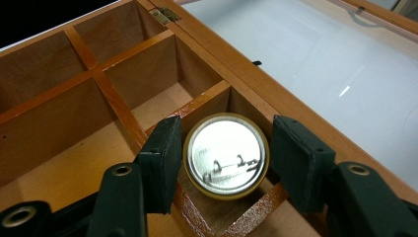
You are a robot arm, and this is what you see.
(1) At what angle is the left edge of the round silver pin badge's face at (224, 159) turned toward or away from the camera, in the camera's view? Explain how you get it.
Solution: Normal (right, down, forward): (-0.01, -0.40, -0.92)
Result: Toward by 4°.
